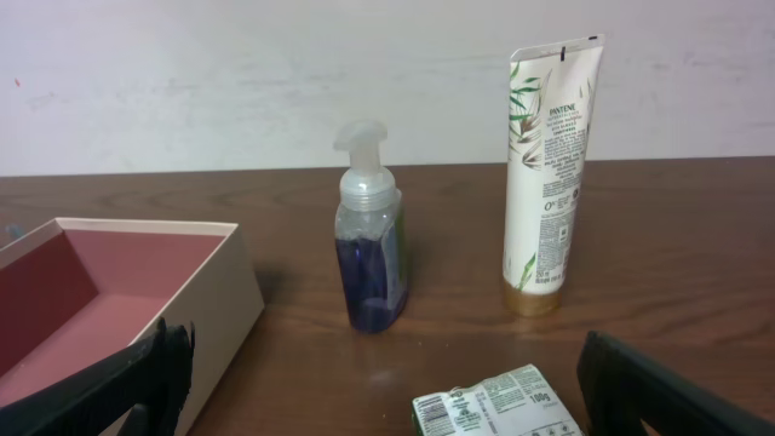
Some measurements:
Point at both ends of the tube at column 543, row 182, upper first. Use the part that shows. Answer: column 561, row 37 and column 526, row 316
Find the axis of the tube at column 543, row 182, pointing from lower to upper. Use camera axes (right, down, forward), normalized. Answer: x=-0.06, y=-0.88, z=-0.46
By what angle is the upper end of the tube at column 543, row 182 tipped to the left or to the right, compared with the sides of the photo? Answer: 7° right
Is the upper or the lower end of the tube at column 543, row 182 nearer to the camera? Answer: upper
